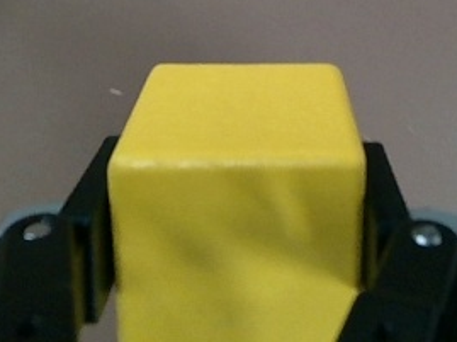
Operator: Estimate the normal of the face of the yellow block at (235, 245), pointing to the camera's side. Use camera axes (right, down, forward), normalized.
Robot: (-0.03, 0.46, -0.89)
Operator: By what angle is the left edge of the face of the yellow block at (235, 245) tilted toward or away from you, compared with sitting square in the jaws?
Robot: toward by 3 deg
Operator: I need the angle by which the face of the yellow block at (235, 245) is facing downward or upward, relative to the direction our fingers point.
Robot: down by 1 deg
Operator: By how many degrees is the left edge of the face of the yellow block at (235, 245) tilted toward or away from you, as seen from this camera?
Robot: away by 1 deg
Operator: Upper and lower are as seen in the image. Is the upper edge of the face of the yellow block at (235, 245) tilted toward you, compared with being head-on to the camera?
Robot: yes
